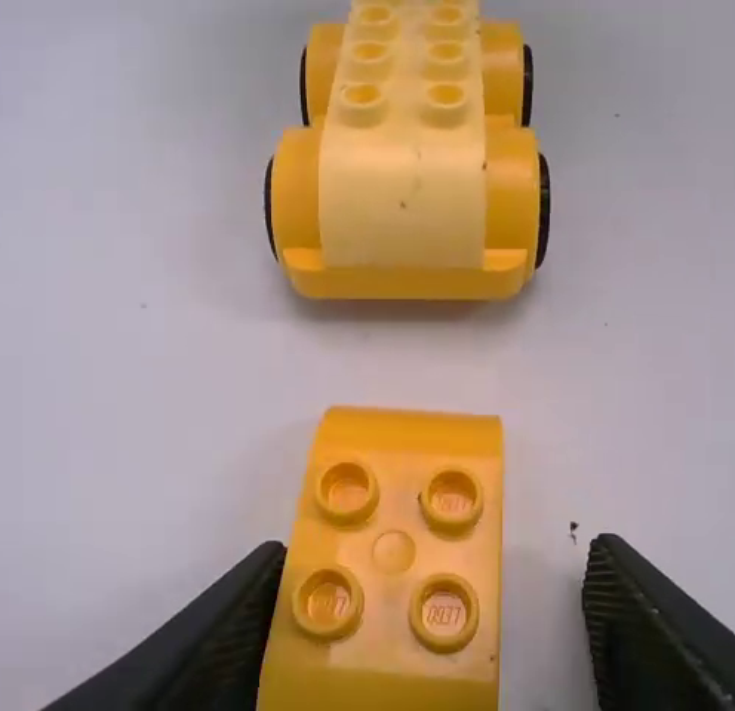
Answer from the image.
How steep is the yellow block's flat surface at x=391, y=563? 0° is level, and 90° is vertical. 3 degrees
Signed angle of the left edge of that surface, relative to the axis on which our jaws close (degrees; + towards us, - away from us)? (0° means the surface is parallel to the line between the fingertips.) 2
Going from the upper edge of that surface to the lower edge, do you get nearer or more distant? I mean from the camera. Nearer
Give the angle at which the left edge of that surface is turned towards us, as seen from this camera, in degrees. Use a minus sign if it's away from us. -3
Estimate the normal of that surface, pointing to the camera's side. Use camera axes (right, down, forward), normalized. (-0.08, -0.54, -0.84)
